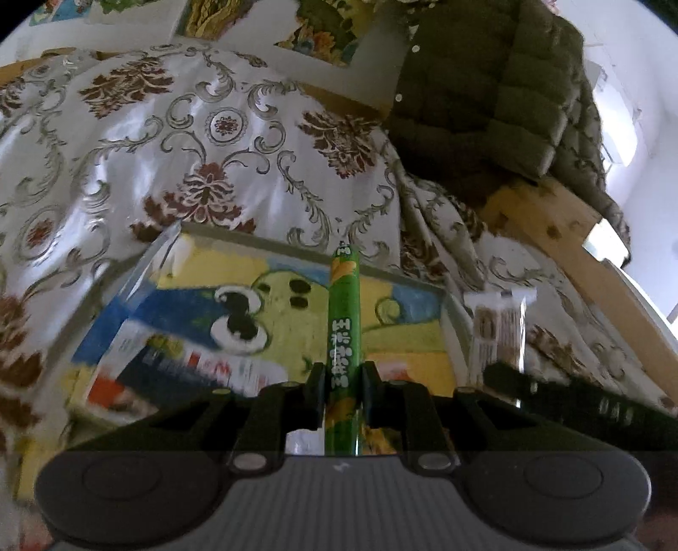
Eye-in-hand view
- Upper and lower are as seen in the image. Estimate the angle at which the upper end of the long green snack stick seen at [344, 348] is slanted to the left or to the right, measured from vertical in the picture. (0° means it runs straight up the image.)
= 1° right
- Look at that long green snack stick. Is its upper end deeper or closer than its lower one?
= deeper
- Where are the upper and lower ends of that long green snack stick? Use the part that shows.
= [346, 241] and [342, 455]
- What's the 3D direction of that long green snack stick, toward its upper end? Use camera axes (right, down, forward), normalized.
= (0.03, -0.80, 0.60)
